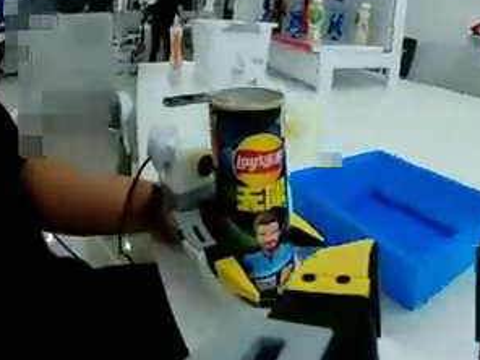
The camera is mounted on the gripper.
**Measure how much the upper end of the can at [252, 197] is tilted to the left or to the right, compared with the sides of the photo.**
Left by 9°.

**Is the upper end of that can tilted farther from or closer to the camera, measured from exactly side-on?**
Closer.

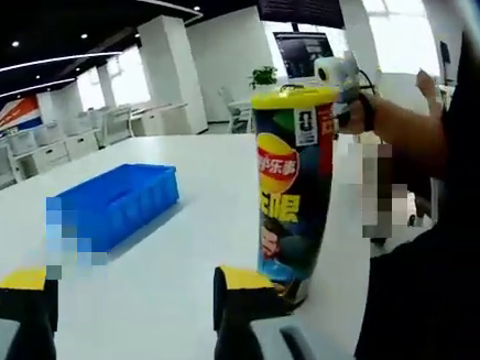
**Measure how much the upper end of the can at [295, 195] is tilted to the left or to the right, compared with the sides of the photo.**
Right by 2°.

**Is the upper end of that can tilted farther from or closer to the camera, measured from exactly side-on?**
Closer.

